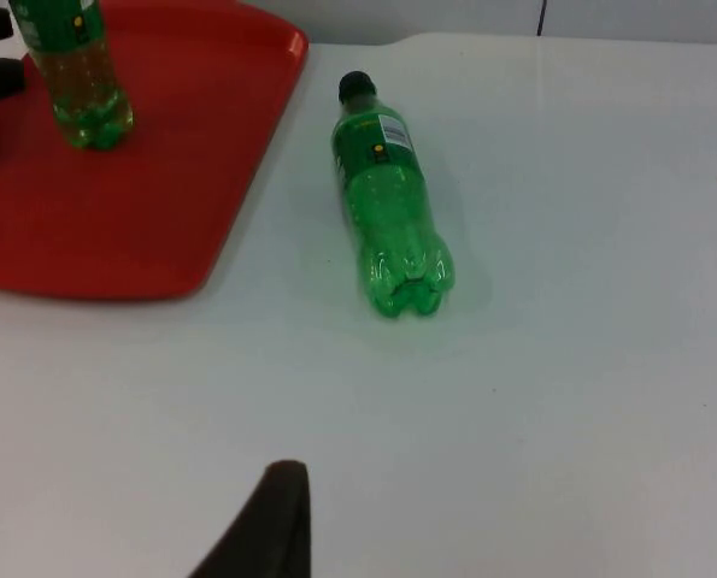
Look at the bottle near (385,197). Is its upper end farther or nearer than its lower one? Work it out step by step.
Ends: upper (352,72); lower (417,316)
Axis, lower to upper (right, down, forward): [-0.18, -0.81, 0.56]
Result: Farther.

